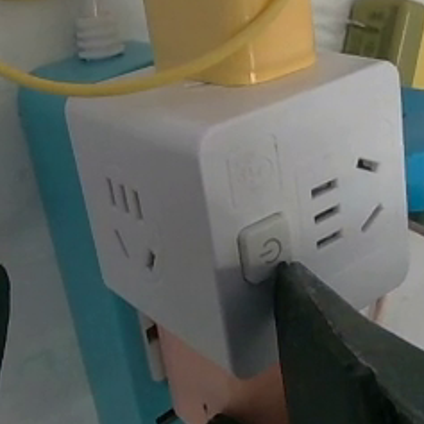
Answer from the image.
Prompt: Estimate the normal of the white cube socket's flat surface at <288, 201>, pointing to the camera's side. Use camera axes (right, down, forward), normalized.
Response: [0.59, 0.27, -0.76]

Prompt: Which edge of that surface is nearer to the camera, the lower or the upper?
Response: Upper

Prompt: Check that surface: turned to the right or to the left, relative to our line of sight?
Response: Right

